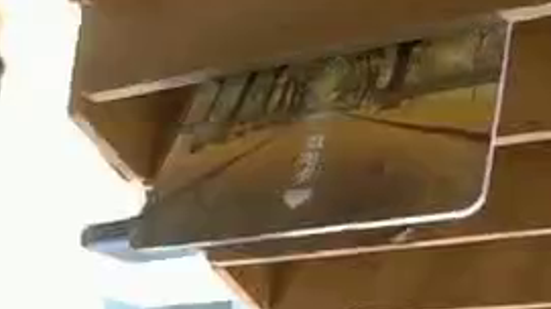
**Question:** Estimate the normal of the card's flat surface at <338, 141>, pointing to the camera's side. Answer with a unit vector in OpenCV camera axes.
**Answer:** [-0.43, -0.71, -0.56]

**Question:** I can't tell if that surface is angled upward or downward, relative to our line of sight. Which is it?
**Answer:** up

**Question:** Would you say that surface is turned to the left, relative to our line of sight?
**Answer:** yes

